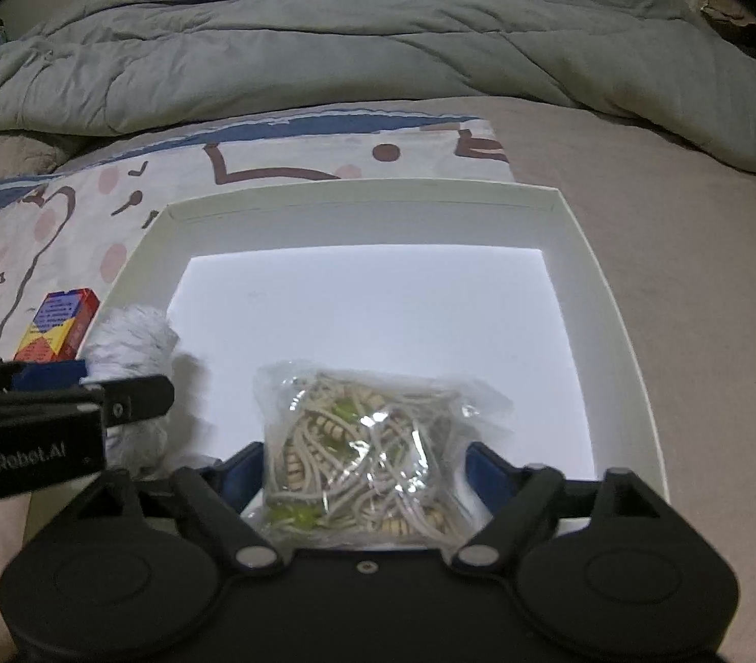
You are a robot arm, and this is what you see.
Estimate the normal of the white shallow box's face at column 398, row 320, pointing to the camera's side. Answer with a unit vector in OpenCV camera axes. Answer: x=-0.04, y=-0.58, z=-0.81
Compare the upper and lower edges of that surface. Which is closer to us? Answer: Lower
